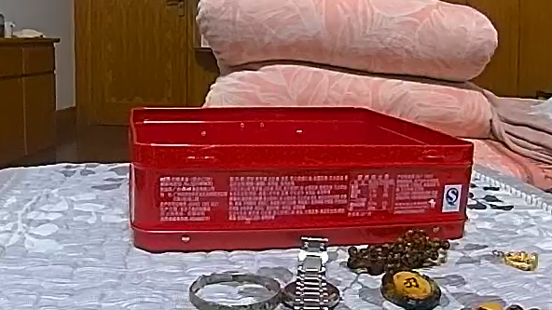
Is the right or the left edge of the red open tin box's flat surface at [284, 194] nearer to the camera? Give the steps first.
Normal (right, down, forward): (0.25, 0.18, -0.95)
Result: the left edge
